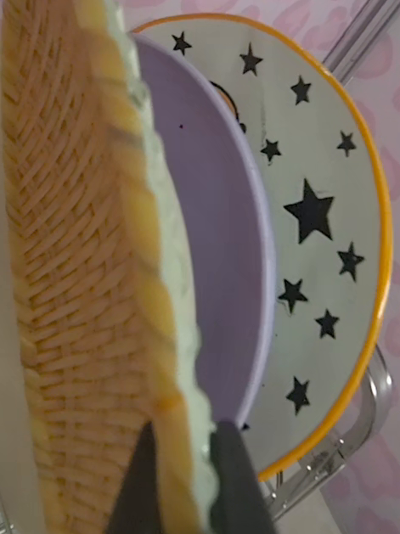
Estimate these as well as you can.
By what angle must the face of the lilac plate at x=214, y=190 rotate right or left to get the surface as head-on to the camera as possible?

turn it right by 26°

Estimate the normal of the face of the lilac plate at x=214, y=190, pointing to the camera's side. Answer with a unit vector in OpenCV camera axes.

x=-0.46, y=0.01, z=-0.89

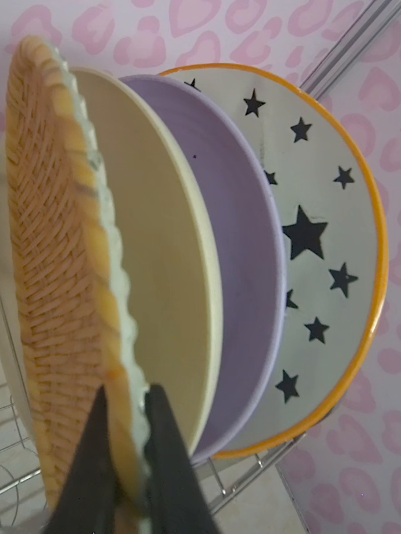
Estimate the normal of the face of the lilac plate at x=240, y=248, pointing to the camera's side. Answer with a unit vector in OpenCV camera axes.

x=-0.50, y=0.04, z=-0.87

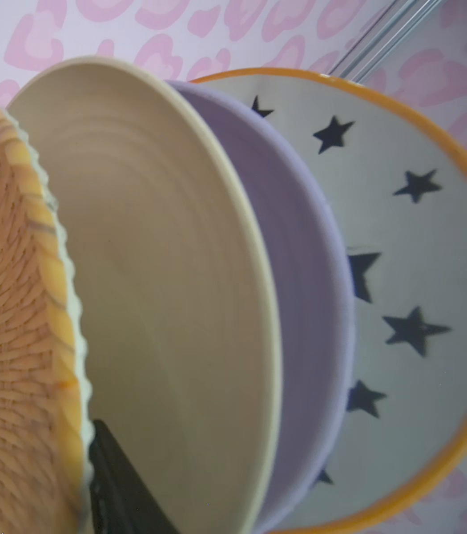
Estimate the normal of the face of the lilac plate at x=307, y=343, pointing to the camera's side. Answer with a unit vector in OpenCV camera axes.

x=-0.30, y=-0.08, z=-0.95

